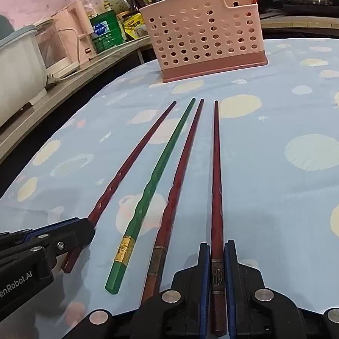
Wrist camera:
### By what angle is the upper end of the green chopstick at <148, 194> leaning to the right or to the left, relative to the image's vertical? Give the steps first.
Ends: upper <194, 98>; lower <109, 292>
Result: right by 24 degrees

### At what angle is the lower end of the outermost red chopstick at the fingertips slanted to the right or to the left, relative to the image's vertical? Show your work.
Ends: lower <218, 336>; upper <216, 100>
Result: right by 1 degree

